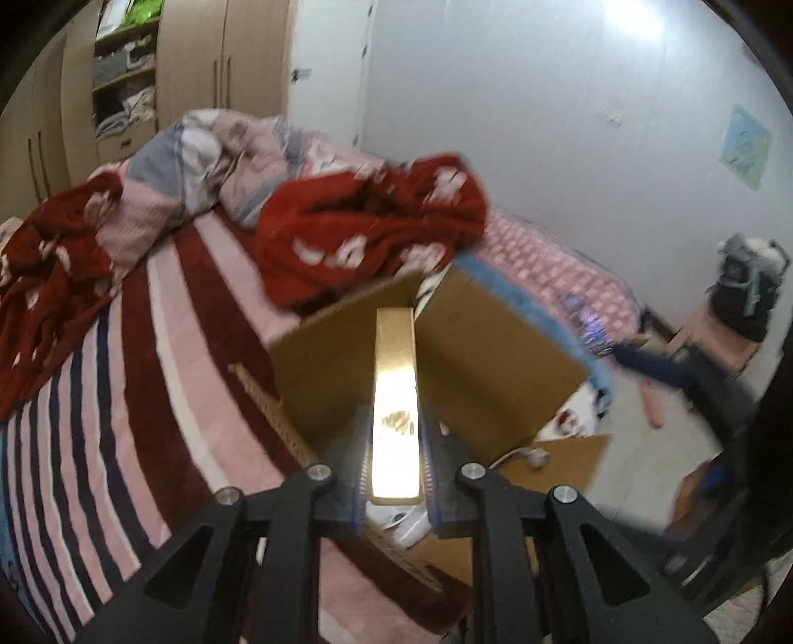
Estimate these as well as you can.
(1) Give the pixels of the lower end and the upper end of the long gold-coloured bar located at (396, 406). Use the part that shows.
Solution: (397, 503) and (394, 308)
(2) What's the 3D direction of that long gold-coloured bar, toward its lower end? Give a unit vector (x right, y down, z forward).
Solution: x=0.02, y=0.74, z=-0.67
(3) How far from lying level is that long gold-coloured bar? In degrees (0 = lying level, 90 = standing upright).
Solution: 4 deg.
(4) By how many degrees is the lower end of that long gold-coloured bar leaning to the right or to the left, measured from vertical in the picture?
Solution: To the right by 1 deg.
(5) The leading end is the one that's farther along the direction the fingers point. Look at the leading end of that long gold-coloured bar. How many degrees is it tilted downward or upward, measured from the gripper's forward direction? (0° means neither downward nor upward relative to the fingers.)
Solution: Upward by 35 deg.
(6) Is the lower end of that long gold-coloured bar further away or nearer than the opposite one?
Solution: Nearer.
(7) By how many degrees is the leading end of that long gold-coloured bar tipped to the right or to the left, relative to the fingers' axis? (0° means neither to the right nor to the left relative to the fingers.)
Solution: To the left by 1 deg.
